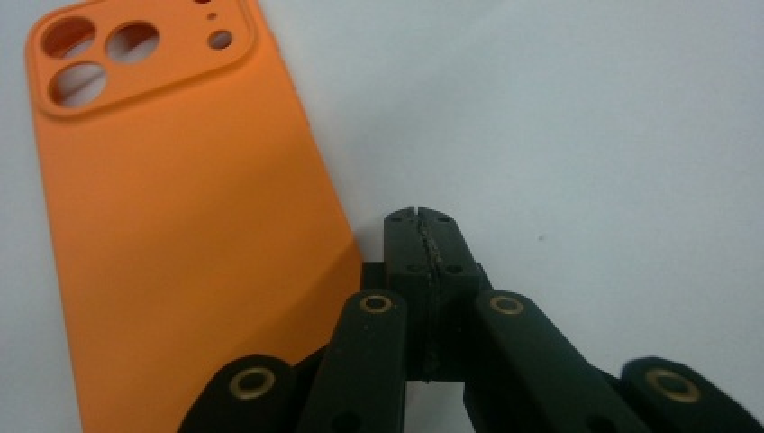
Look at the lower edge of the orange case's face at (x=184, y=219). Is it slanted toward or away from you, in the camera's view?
toward
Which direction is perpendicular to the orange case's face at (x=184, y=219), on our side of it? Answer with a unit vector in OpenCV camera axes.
x=0.03, y=-0.26, z=-0.97
